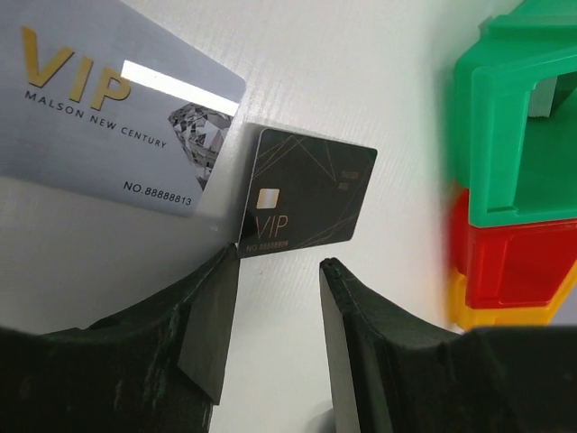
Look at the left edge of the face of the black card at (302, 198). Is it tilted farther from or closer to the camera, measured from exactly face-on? closer to the camera
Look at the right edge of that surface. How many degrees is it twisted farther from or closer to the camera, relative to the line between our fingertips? farther from the camera by 39 degrees
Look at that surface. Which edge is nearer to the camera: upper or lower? the upper edge
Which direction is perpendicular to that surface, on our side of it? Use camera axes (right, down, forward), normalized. (0.63, 0.38, -0.68)
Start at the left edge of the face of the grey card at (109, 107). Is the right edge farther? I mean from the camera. yes
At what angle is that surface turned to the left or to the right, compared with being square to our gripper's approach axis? to the right by 41 degrees
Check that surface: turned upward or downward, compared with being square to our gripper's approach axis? upward
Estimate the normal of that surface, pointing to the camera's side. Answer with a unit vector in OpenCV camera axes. (0.63, 0.37, -0.68)
